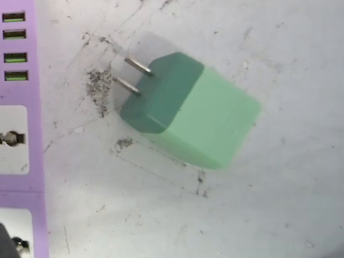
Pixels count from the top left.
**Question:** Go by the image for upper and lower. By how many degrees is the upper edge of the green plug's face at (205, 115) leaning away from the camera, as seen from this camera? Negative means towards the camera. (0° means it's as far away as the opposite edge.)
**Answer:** 0

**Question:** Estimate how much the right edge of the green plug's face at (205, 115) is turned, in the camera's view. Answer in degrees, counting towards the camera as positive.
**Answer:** -36

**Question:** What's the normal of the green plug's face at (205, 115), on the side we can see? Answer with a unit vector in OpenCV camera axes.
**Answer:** x=0.53, y=0.04, z=-0.85

